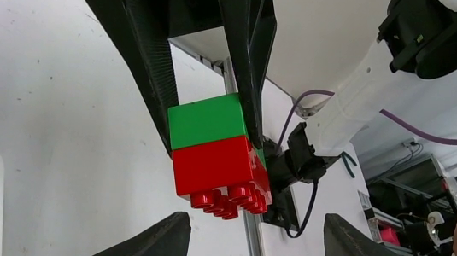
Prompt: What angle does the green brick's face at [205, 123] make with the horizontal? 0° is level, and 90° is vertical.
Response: 60 degrees

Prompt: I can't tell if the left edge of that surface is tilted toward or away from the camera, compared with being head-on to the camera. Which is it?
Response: away

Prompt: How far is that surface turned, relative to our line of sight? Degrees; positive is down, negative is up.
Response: -23

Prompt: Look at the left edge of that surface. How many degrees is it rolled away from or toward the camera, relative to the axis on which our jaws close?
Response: 7 degrees away

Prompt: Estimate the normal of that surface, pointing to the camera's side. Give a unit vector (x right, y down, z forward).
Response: x=-0.24, y=-0.37, z=-0.90

